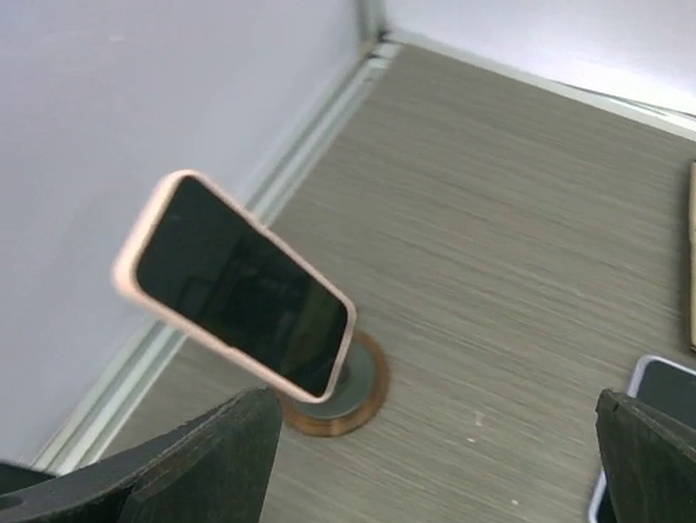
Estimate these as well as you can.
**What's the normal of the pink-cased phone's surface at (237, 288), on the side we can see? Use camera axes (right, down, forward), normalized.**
x=0.76, y=-0.10, z=-0.64

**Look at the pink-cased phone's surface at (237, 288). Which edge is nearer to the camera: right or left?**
The left edge.

